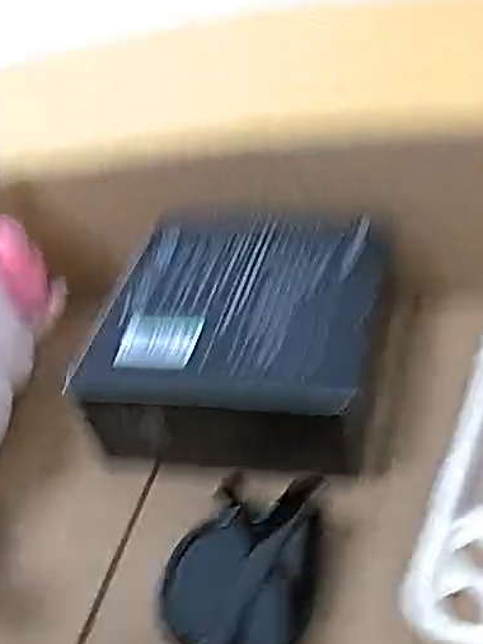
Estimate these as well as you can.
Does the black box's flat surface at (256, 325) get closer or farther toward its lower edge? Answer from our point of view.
closer

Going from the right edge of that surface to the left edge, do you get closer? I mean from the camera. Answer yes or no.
no

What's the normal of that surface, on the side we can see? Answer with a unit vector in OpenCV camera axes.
x=-0.16, y=-0.75, z=-0.64

